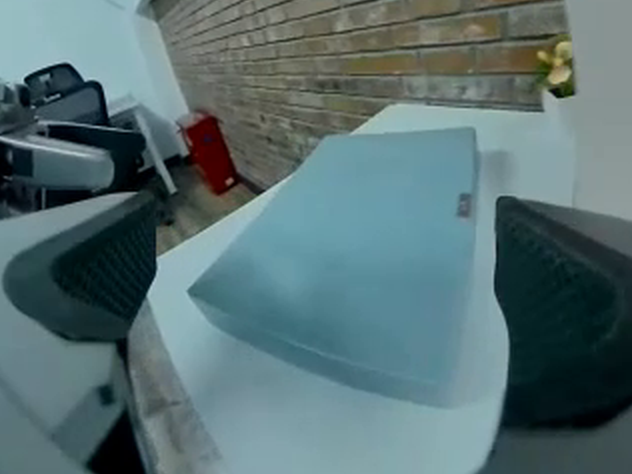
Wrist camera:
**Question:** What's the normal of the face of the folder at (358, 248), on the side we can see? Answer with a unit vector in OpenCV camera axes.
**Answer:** [-0.30, -0.69, -0.66]

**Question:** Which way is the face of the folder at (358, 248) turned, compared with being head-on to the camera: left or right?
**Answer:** left

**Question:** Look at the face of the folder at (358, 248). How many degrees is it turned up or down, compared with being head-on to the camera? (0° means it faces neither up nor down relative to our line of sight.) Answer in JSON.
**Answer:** {"direction": "up", "degrees": 43}

